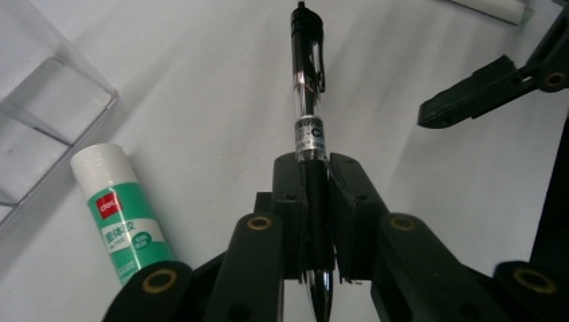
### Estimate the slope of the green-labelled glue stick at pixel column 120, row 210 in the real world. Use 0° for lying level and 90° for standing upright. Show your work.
Ends: lower column 148, row 273; upper column 91, row 146
Axis, upper to lower (right, down, forward): [0.53, 0.81, -0.25]
Up: [0.02, -0.30, -0.95]
Result: 0 deg

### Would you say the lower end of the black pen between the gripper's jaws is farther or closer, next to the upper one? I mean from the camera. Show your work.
Ends: lower column 323, row 321; upper column 302, row 1
Axis, upper to lower (right, down, forward): [0.02, 0.92, -0.40]
Result: closer

